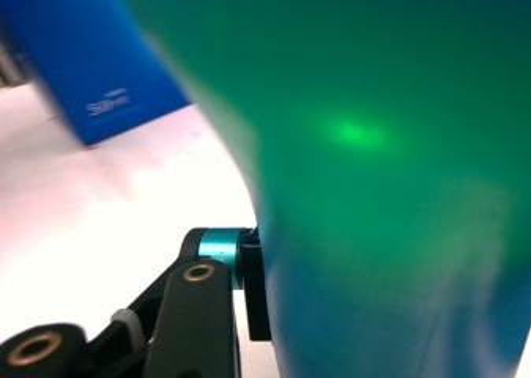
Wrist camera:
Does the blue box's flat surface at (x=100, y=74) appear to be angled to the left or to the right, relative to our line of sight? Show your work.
Normal (right, down, forward): x=0.62, y=0.41, z=-0.67
Result: Right.
